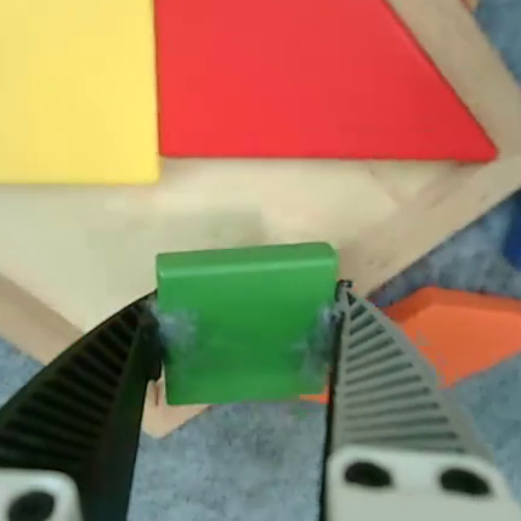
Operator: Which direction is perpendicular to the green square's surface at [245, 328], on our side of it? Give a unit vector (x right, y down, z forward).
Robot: [0.09, 0.53, -0.85]
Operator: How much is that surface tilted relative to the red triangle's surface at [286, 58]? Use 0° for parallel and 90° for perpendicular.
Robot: 2 deg
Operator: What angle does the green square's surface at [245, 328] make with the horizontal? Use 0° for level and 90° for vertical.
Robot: 6 deg
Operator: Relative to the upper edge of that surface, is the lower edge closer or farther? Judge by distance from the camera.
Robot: Farther
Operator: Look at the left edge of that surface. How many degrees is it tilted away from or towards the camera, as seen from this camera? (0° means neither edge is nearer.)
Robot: Towards the camera by 5 deg
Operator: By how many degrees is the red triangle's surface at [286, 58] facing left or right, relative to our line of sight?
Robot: Right by 9 deg
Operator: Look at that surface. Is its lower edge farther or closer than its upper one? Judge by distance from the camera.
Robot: Farther
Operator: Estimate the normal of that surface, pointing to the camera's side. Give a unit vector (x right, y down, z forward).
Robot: [0.10, 0.56, -0.83]
